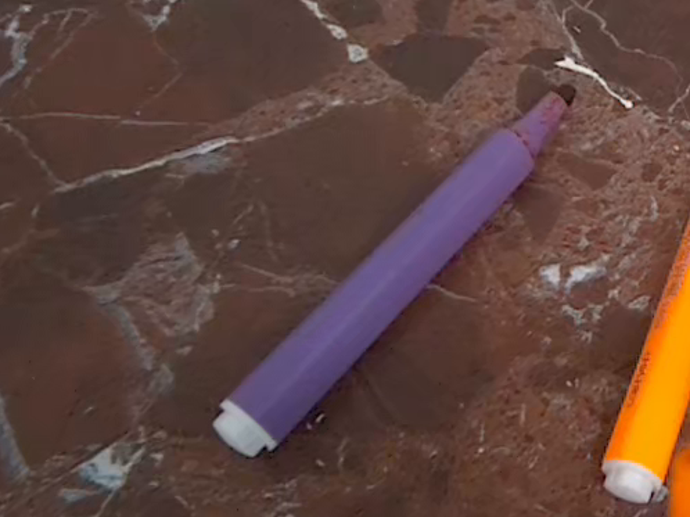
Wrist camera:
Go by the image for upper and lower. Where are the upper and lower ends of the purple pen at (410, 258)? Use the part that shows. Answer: (567, 95) and (230, 446)
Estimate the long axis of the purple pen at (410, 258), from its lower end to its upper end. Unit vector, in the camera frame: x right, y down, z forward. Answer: (0.68, -0.69, 0.22)
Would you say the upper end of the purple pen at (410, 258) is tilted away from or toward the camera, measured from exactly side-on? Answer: away from the camera
